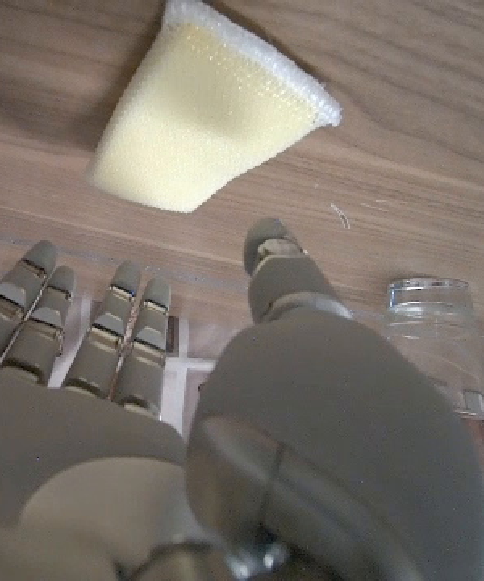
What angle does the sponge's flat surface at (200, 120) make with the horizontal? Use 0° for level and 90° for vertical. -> 9 degrees
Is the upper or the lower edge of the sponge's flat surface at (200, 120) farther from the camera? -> lower
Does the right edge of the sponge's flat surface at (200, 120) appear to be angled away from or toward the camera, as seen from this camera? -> toward
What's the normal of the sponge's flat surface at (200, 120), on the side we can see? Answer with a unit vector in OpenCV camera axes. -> (-0.12, 0.91, -0.40)
